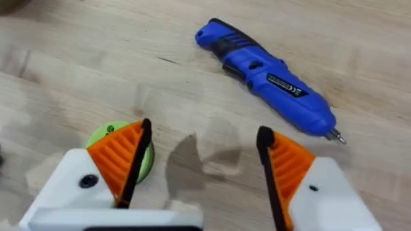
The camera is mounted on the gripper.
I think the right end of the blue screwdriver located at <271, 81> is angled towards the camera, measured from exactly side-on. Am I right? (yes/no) Yes.
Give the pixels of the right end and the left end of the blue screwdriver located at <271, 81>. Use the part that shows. <345, 143> and <203, 23>
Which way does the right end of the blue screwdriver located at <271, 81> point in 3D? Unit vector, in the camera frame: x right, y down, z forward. (0.70, 0.68, -0.22)
